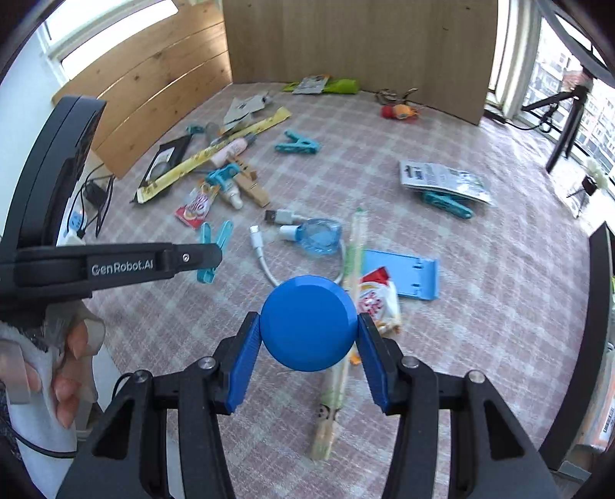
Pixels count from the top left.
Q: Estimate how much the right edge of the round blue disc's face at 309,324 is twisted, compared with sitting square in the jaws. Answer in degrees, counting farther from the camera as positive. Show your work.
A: Normal (right, down, forward): x=-0.04, y=-0.20, z=-0.98
Line between the fingertips: x=1.00, y=0.00, z=0.00
Result: -2
